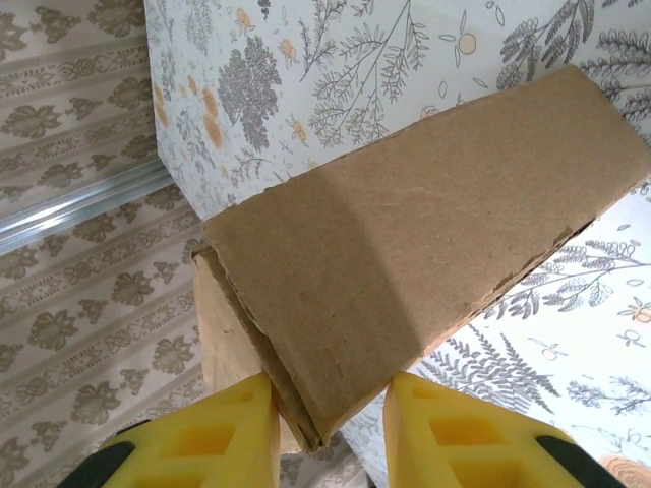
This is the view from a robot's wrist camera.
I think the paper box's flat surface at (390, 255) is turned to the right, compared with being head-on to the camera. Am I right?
yes
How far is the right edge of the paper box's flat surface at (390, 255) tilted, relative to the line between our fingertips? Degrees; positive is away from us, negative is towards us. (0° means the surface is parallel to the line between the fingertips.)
16
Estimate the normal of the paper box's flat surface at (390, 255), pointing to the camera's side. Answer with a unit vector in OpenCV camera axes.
[0.27, -0.34, -0.90]
